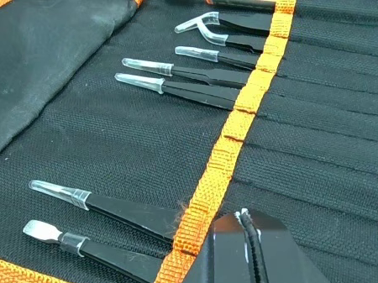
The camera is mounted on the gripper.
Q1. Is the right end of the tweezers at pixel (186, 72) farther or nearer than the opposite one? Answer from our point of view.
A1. Nearer.

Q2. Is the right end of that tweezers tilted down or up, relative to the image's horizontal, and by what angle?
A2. Down by 9°.

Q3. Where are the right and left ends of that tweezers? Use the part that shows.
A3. (247, 82) and (122, 62)

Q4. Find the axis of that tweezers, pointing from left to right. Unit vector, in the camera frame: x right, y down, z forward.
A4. [0.91, 0.20, -0.36]

